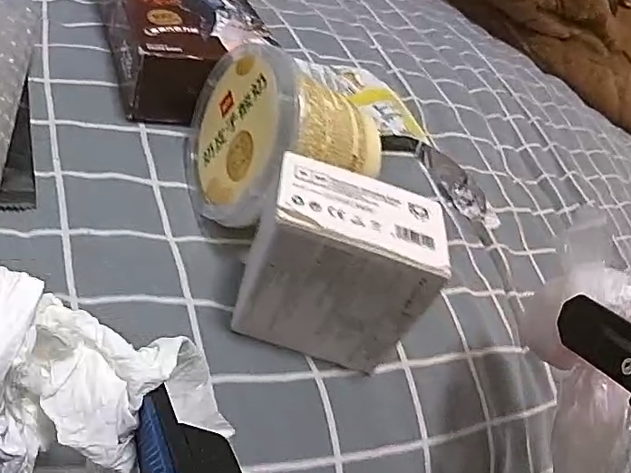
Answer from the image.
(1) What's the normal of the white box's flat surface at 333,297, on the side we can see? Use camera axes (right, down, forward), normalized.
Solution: x=-0.05, y=0.67, z=-0.74
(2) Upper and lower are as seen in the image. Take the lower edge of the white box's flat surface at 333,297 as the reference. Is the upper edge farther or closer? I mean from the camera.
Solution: Closer.
